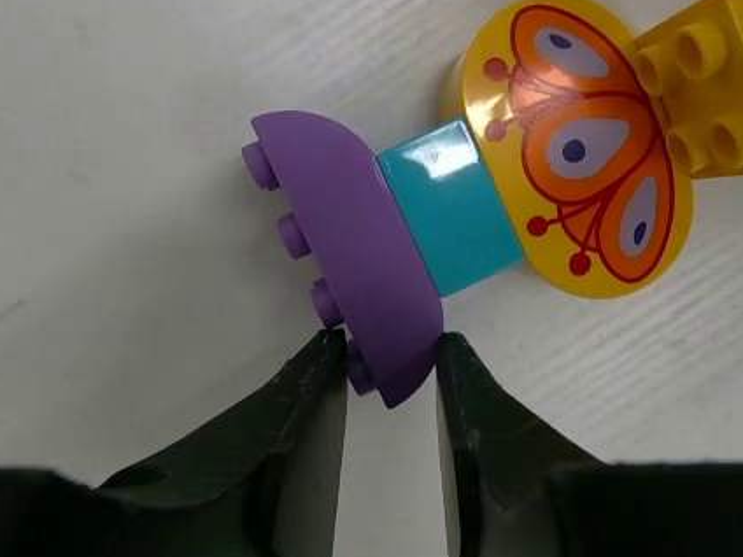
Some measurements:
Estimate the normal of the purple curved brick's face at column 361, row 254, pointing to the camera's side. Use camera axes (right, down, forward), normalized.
(0.05, 0.06, -1.00)
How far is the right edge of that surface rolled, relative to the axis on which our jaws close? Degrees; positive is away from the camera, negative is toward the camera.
6
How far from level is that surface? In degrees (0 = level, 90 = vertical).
9 degrees
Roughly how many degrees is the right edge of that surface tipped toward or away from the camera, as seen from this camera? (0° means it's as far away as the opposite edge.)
2 degrees away
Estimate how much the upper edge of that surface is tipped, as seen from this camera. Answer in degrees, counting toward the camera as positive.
1
